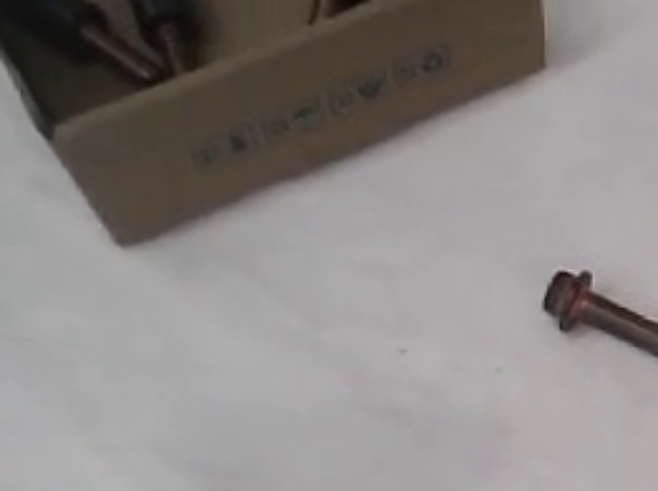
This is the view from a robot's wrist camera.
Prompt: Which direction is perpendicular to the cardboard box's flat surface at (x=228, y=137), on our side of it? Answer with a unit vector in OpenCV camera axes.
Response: (0.48, 0.66, -0.57)

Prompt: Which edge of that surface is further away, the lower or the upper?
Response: The lower edge

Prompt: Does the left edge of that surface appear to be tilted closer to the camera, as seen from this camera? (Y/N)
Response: Y

